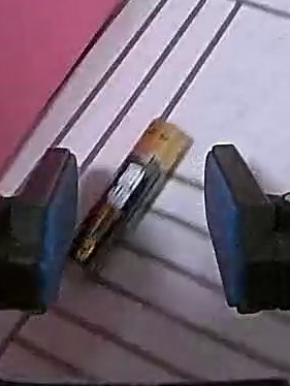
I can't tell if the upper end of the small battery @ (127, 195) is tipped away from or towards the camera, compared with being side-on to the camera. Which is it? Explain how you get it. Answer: Ends: upper (178, 126); lower (76, 263)
Axis, lower to upper (right, down, forward): [0.54, -0.75, 0.40]
Result: away from the camera
